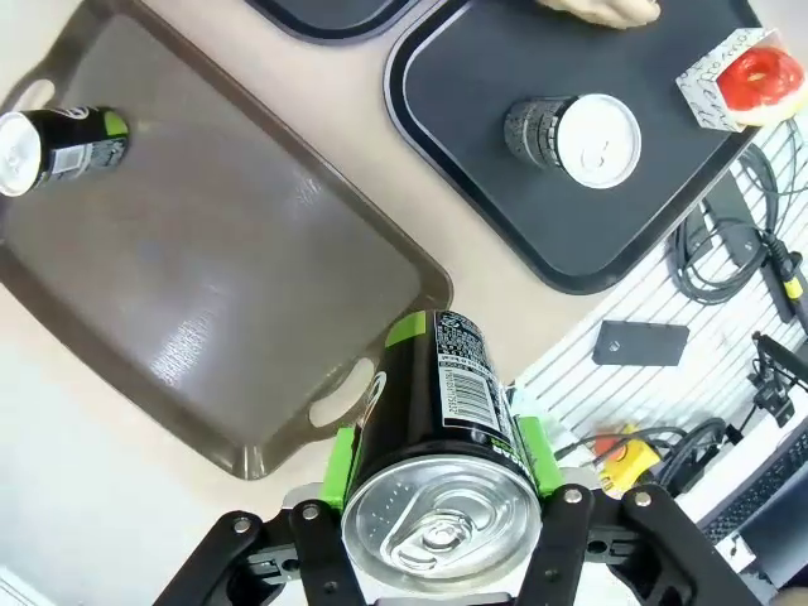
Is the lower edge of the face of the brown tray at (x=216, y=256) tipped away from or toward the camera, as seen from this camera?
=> away from the camera
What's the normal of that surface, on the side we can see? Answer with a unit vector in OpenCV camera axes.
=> x=0.07, y=0.39, z=-0.92
